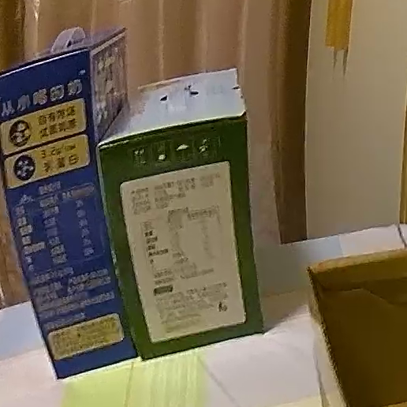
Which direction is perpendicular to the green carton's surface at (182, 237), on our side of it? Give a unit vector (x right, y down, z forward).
x=0.00, y=0.34, z=-0.94
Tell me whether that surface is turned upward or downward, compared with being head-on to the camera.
downward
